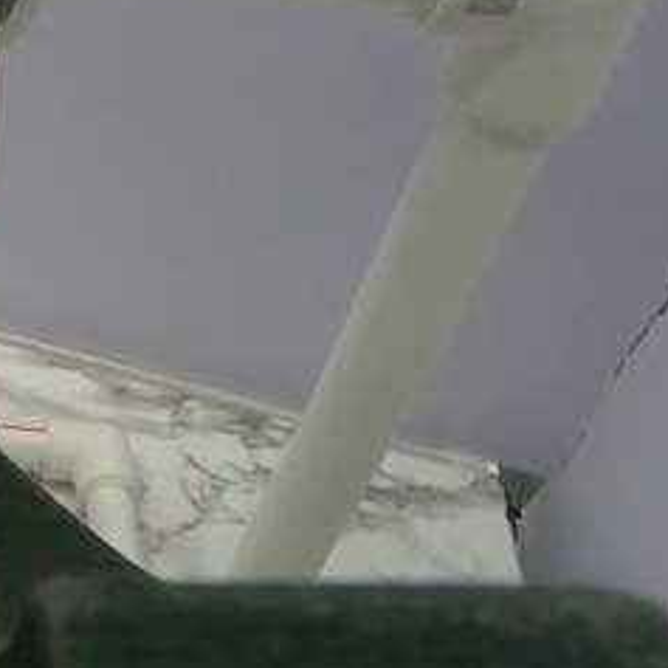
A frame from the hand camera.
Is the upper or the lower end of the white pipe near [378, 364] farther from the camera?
Lower

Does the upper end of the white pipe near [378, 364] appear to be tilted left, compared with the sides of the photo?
No

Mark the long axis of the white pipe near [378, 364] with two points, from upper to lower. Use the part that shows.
[495, 126] and [263, 592]

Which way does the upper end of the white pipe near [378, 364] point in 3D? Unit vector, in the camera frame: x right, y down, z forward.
x=0.33, y=-0.75, z=-0.57

